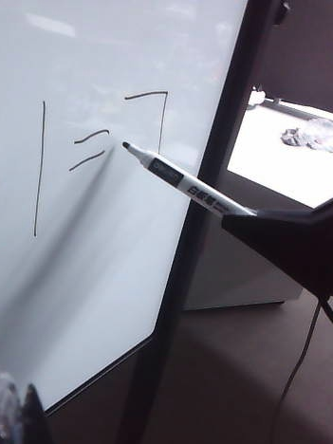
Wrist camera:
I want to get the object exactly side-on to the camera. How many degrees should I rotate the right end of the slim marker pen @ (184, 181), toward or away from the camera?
turn it 13° away from the camera
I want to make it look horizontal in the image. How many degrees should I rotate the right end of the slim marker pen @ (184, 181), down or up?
turn it 31° up
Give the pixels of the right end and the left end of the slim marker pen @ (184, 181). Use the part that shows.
(249, 221) and (122, 143)
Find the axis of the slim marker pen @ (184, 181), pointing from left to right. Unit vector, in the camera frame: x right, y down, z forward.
[0.81, 0.56, -0.20]
